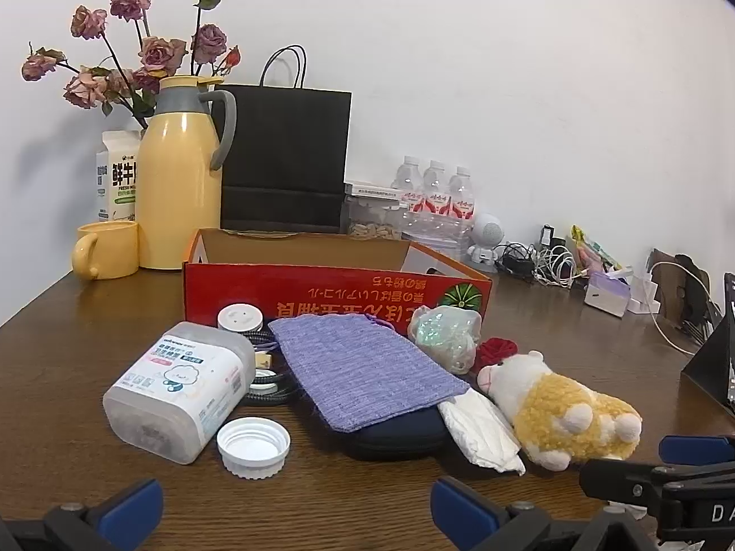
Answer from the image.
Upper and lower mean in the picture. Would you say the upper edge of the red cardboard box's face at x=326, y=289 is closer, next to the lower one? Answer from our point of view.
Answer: yes
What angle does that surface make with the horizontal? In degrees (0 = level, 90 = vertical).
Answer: 88°
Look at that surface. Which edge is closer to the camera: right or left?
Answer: left
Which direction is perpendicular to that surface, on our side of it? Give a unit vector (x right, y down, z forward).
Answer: (0.33, 0.30, -0.90)
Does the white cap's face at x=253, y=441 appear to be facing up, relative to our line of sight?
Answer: yes
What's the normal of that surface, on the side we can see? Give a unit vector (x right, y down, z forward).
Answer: (0.18, -0.94, -0.30)
